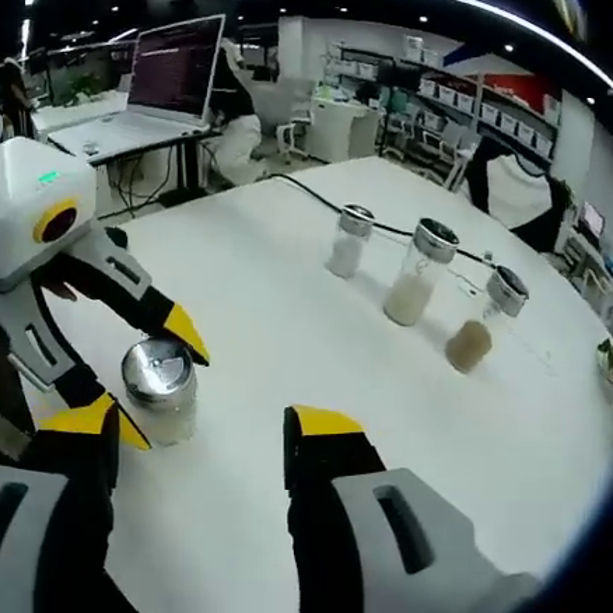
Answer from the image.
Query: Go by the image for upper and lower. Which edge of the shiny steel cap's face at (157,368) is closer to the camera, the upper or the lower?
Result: Lower.
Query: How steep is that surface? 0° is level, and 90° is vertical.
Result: 5°.
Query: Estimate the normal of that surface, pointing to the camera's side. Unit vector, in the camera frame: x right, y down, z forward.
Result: [0.28, -0.63, -0.72]
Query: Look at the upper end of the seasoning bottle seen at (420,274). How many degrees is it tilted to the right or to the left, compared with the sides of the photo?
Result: 26° right.
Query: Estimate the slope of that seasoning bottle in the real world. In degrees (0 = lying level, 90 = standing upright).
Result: 88°.
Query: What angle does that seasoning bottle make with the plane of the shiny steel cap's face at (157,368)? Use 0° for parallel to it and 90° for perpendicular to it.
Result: 83°.
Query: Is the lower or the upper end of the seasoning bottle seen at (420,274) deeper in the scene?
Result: Lower.
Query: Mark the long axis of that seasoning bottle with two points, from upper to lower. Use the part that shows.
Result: (441,224) and (395,321)
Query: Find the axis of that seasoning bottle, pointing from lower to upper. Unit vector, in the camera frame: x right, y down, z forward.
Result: [0.23, -0.72, -0.66]
